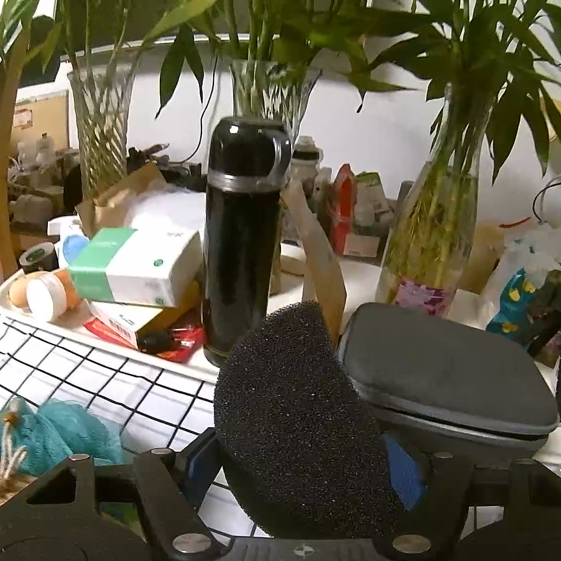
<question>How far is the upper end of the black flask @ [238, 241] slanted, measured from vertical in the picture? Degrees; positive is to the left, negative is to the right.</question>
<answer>-6</answer>
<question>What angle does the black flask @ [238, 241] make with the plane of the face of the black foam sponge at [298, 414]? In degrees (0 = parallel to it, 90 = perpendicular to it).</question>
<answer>75°</answer>
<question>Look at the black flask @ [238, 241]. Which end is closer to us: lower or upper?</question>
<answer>upper</answer>
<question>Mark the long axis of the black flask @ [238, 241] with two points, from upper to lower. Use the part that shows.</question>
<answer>[253, 118] and [229, 366]</answer>
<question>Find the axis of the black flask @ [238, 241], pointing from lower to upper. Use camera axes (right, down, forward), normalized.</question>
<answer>(0.14, -0.83, -0.54)</answer>
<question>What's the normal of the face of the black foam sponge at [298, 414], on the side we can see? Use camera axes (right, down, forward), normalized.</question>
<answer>(-0.12, -0.81, -0.57)</answer>
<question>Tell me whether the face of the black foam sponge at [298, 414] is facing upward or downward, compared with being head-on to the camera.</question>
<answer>up</answer>
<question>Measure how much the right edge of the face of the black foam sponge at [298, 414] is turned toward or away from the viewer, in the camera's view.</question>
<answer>toward by 6°</answer>
